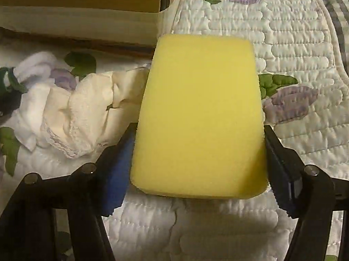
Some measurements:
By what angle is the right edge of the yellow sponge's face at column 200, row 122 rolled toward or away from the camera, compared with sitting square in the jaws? 3 degrees toward
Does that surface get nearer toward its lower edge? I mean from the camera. Yes
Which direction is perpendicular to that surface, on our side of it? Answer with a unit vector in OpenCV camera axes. (-0.14, -0.37, -0.92)
